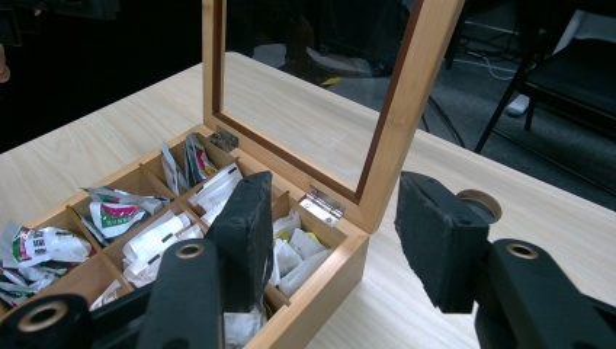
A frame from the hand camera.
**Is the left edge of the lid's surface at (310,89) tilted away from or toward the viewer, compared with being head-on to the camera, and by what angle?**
40 deg away.

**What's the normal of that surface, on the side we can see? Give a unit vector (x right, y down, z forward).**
x=-0.64, y=0.27, z=-0.72

